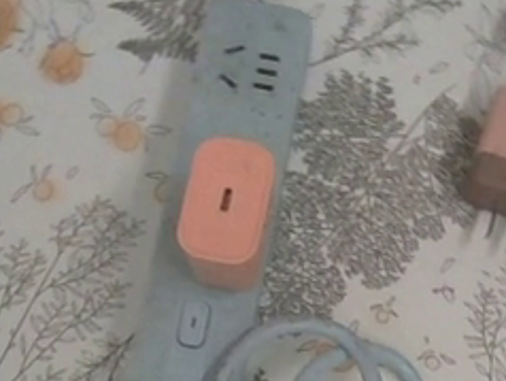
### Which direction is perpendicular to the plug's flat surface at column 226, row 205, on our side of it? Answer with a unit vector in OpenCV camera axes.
[-0.03, -0.32, -0.95]

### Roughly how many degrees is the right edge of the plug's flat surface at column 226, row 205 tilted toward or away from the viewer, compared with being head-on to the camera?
4 deg toward the viewer

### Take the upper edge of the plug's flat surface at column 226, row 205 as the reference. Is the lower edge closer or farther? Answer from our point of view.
closer

